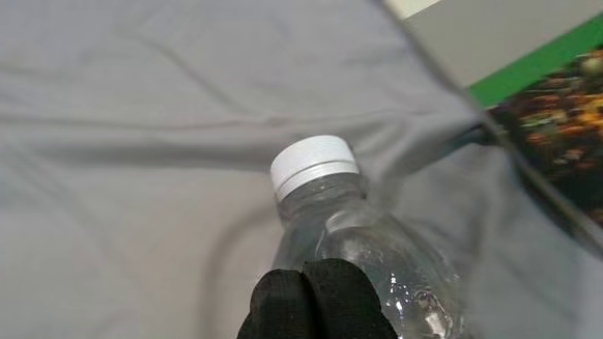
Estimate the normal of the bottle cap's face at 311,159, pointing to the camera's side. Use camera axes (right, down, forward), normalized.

(-0.24, -0.33, -0.91)

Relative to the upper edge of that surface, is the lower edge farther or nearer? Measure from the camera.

nearer

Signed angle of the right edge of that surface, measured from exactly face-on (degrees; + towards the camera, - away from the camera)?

13

